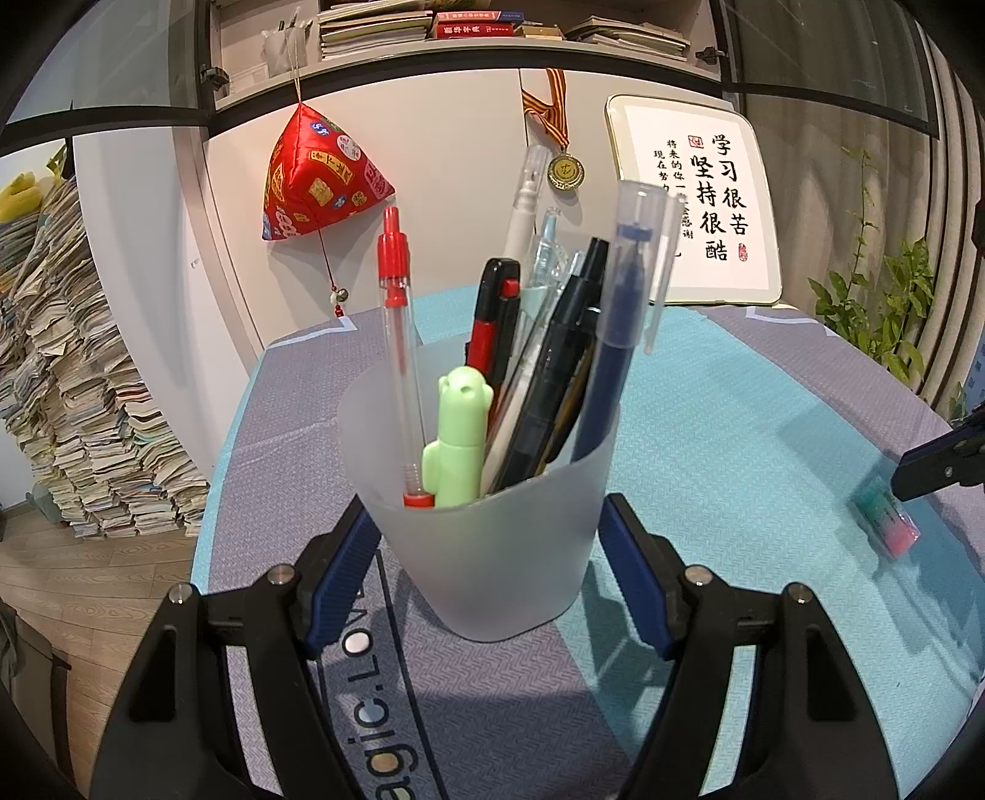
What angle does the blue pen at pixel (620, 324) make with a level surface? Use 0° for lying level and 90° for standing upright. 78°
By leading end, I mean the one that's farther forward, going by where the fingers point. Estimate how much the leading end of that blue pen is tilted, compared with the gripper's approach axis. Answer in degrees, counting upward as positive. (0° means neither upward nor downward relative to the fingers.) -73
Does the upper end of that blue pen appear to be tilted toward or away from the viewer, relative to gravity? away from the viewer
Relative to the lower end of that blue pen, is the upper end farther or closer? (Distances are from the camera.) closer
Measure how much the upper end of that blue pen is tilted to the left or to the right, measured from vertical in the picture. to the right by 12°
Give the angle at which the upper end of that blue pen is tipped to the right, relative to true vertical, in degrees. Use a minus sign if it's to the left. 8
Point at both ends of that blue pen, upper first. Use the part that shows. (645, 184) and (584, 464)
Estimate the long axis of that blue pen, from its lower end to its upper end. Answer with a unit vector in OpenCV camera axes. x=0.08, y=-0.85, z=-0.52
